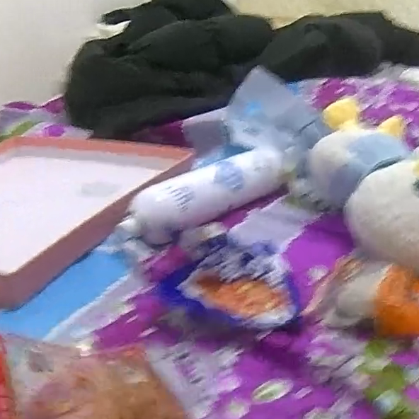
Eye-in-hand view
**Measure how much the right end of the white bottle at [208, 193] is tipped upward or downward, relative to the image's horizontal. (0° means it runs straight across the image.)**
24° upward

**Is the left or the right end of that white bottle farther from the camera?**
The right end

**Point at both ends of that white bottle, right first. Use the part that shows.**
[290, 159] and [127, 231]

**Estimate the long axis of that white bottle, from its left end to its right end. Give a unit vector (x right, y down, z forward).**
(0.65, -0.31, 0.70)

